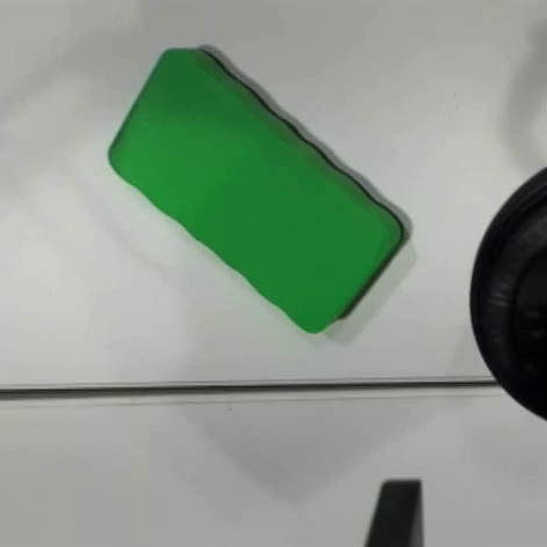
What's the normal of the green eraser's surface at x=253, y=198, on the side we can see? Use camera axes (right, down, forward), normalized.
x=-0.36, y=0.21, z=-0.91
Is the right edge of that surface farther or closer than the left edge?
Closer
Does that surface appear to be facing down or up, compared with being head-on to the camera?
Down
